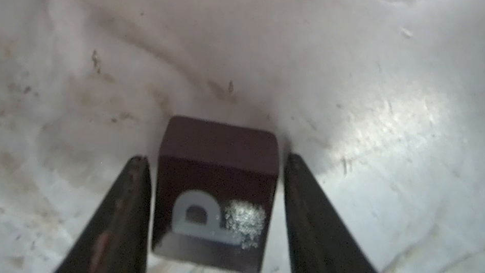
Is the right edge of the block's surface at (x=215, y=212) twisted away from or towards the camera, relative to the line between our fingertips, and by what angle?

towards by 5 degrees

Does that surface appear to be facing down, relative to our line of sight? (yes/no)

yes

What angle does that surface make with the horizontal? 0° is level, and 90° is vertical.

3 degrees

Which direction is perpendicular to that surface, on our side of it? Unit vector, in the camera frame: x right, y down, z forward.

[-0.03, 0.55, -0.84]

